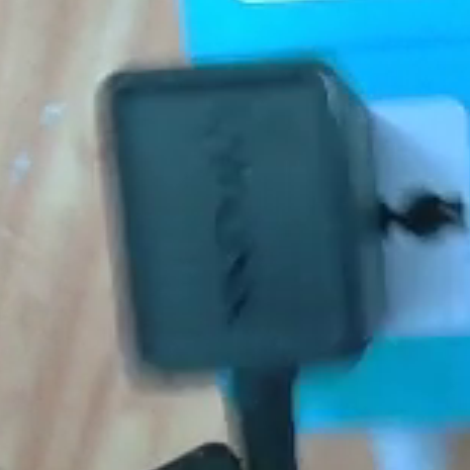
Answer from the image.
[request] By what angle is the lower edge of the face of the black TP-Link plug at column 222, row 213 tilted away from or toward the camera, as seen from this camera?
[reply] 3° away from the camera
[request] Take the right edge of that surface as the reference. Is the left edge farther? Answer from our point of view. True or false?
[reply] true
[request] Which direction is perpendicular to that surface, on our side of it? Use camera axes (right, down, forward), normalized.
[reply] [-0.30, 0.07, -0.95]
